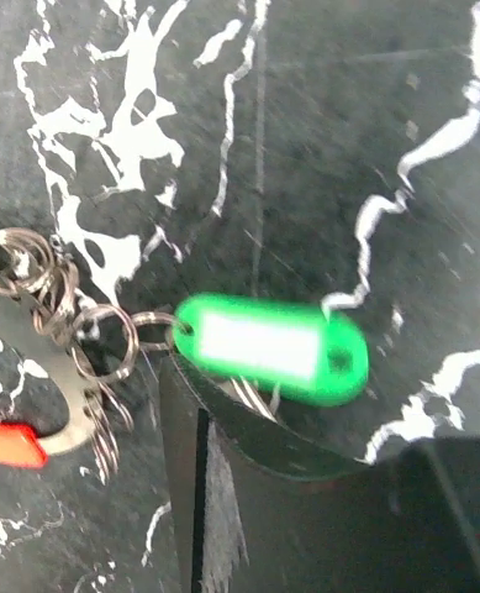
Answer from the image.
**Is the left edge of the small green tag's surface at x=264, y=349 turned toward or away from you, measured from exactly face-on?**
Away.

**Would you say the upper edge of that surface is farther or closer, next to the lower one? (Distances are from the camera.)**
Closer.

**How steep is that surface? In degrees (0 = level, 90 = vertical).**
2°.

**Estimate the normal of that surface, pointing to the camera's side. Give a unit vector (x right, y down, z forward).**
x=-0.26, y=0.36, z=-0.89

